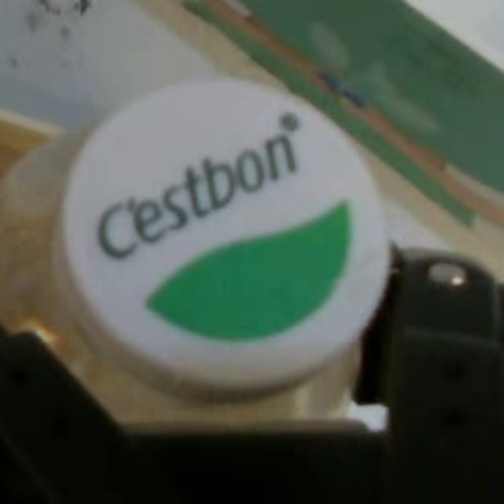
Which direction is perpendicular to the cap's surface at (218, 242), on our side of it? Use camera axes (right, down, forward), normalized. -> [0.23, -0.39, -0.89]
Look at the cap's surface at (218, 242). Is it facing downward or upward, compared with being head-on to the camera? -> upward
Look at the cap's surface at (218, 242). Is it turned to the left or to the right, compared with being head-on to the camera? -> to the right
